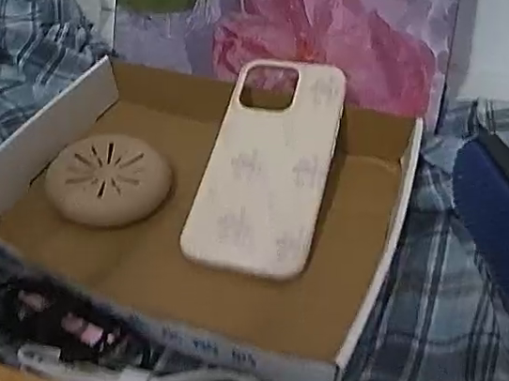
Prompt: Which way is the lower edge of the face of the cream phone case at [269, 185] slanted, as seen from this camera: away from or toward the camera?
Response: Toward

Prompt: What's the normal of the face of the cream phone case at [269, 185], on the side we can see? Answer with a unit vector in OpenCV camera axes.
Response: (-0.14, -0.43, -0.89)

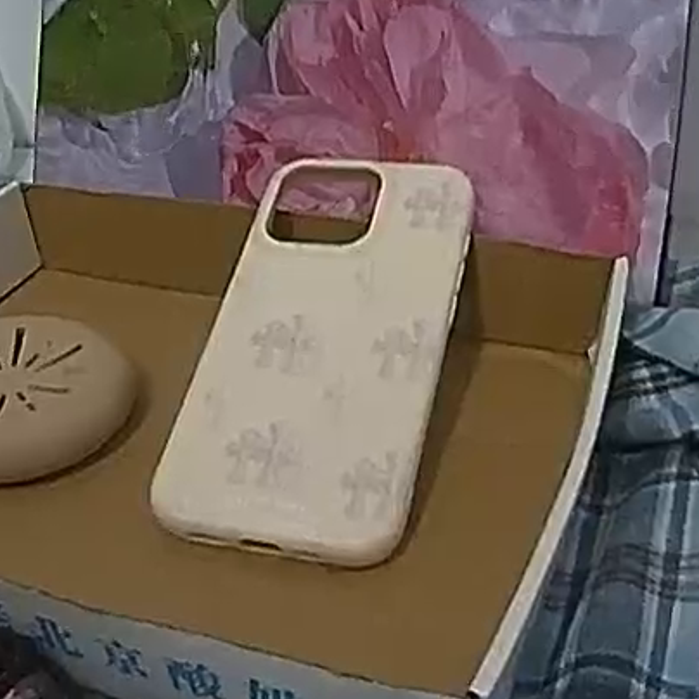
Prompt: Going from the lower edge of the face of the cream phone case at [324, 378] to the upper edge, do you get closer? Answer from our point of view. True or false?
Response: False

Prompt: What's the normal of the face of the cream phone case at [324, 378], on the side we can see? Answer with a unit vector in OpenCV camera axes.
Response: (-0.13, -0.61, -0.78)

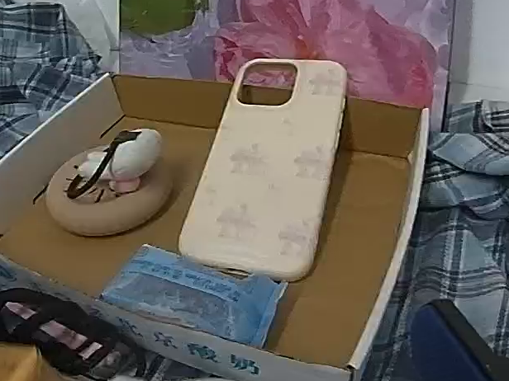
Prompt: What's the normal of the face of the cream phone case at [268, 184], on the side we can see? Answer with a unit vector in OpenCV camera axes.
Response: (-0.19, -0.51, -0.84)

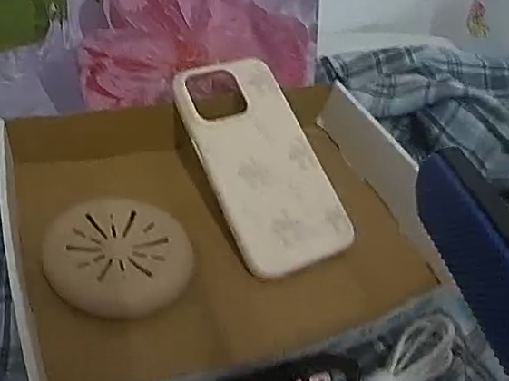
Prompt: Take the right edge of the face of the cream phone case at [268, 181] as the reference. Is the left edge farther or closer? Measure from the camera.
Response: Closer

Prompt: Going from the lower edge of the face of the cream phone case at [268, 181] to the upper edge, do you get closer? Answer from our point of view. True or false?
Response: False

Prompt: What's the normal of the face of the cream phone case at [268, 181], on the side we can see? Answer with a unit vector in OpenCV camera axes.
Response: (0.32, -0.42, -0.85)

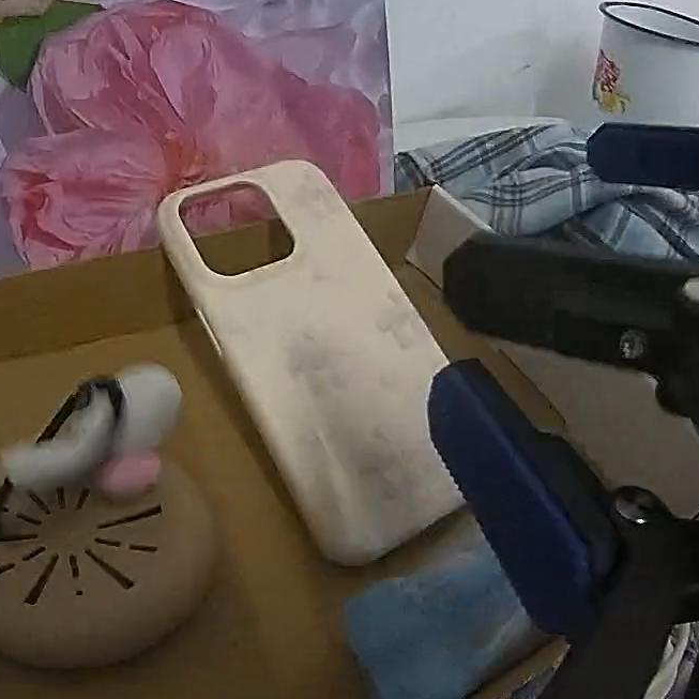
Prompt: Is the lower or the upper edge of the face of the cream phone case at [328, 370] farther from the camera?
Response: Upper

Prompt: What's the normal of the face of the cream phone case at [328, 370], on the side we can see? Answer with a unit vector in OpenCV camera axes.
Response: (0.33, -0.43, -0.84)

